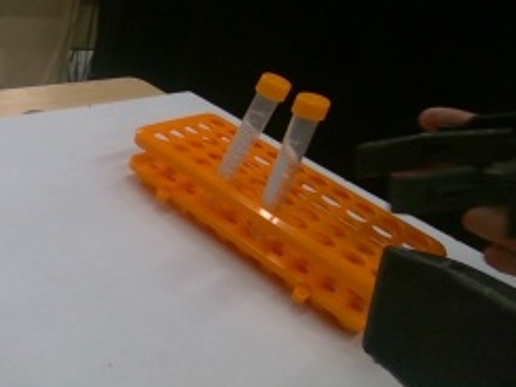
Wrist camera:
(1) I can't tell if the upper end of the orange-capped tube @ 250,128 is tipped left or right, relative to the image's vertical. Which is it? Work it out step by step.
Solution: Ends: upper 279,76; lower 222,176
Result: right
